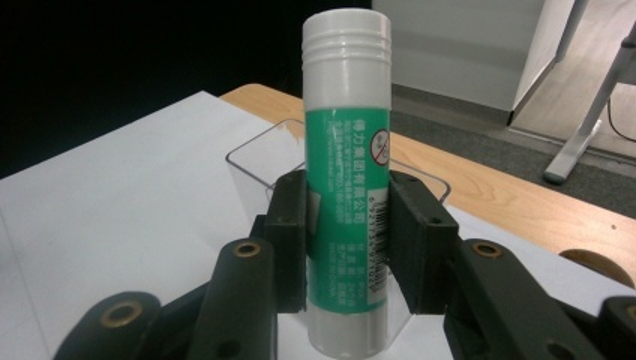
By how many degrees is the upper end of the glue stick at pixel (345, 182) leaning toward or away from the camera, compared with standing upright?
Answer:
away from the camera by 34°
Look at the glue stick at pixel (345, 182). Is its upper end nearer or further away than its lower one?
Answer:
nearer
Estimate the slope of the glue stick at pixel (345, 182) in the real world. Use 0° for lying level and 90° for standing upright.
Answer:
56°
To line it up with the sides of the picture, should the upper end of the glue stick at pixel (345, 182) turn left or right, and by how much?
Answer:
0°
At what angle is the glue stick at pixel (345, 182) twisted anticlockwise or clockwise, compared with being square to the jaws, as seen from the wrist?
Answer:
anticlockwise by 1°
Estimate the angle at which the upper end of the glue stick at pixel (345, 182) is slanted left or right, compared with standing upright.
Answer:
0°
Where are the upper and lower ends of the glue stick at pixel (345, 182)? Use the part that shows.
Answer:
(345, 9) and (346, 358)
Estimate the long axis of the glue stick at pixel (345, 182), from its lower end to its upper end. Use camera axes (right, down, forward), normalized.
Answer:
[-0.01, -0.99, -0.11]
